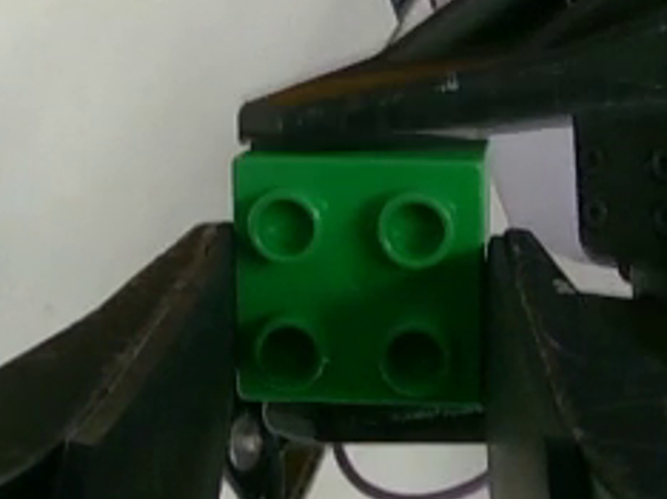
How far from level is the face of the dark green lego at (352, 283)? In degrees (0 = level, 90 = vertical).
70°
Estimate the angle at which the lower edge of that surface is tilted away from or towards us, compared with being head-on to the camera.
Away by 11°
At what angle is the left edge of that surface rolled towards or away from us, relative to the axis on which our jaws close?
Away by 6°
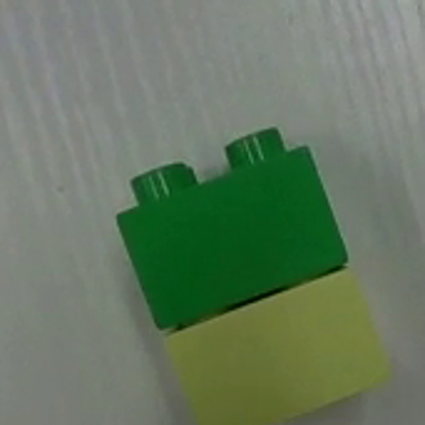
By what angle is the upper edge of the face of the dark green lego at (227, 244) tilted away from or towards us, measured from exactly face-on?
Towards by 2°
